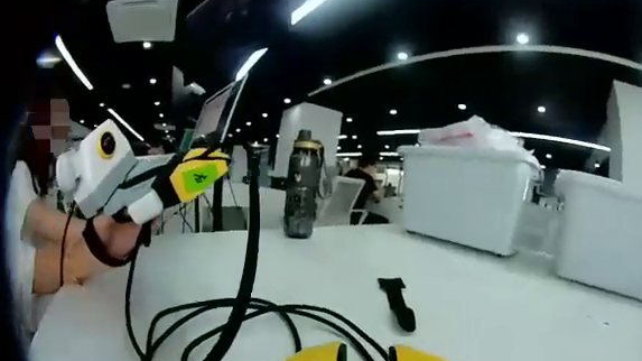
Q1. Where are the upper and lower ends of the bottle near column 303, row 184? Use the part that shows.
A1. column 310, row 131 and column 298, row 237

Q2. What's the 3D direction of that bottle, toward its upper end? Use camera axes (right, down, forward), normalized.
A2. [0.11, -0.99, 0.09]

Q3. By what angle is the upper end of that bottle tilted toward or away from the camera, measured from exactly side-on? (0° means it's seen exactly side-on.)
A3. 4 degrees away

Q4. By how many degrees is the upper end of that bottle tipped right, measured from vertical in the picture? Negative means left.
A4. 7

